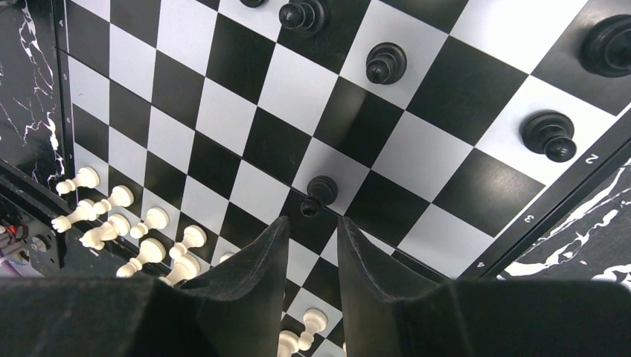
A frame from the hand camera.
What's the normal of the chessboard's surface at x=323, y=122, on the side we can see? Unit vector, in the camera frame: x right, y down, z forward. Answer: x=-0.36, y=0.42, z=-0.83
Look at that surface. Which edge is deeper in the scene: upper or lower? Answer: Lower.
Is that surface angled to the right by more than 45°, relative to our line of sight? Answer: Nope.
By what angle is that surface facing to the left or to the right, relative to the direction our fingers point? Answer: Left by 23°.
